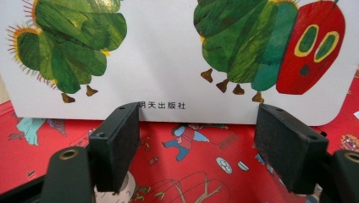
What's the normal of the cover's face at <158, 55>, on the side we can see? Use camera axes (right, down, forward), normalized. x=-0.01, y=0.27, z=-0.96
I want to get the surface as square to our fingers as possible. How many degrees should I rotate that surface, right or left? Turn it 1 deg right.
